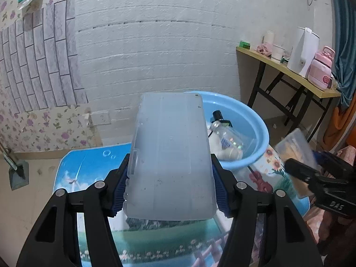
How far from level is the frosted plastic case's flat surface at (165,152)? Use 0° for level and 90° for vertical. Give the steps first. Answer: Normal (right, down, forward): (0.12, -0.52, -0.85)
Up: (0.06, -0.75, -0.66)
Result: 17 degrees
